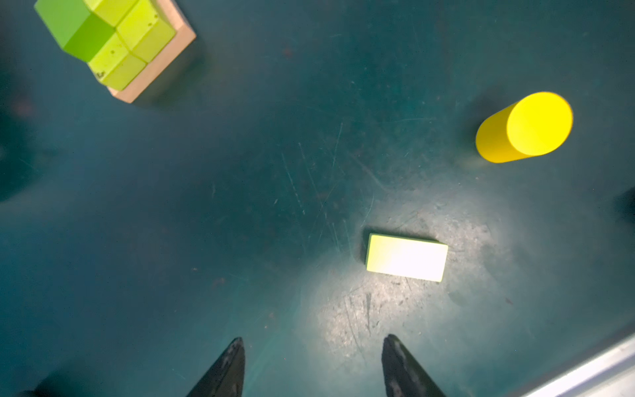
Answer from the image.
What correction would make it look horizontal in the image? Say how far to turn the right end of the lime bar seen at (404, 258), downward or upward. Turn it up by 9 deg.
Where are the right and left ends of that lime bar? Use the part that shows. (446, 264) and (367, 252)
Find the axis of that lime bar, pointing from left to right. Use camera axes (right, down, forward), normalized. x=0.98, y=0.11, z=-0.14
